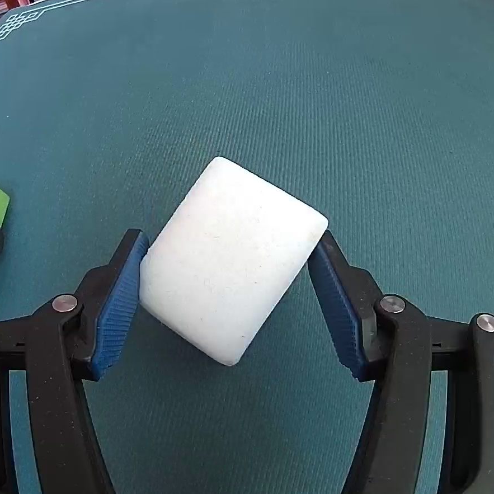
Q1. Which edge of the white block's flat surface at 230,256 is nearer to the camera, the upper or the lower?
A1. The lower edge

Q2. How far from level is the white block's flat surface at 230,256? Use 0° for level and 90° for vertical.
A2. 8°

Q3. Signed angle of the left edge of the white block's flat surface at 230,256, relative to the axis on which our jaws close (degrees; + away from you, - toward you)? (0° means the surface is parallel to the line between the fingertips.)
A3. 7

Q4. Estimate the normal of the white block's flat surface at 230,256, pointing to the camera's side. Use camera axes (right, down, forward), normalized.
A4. (-0.07, -0.26, -0.96)

